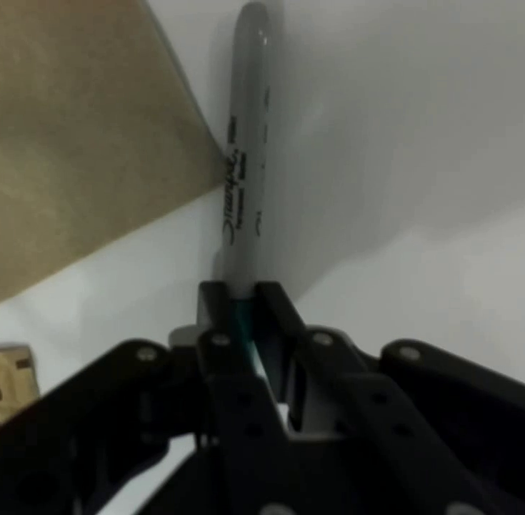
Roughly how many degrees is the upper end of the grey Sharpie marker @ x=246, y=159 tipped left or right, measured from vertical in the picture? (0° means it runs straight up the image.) 3 deg right.
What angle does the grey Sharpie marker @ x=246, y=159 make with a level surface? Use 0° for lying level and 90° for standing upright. 5 deg.
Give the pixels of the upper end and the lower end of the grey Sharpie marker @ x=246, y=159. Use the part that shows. x=255, y=1 and x=237, y=300
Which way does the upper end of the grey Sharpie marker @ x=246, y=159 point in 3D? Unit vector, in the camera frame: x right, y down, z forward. x=0.06, y=-0.97, z=-0.24
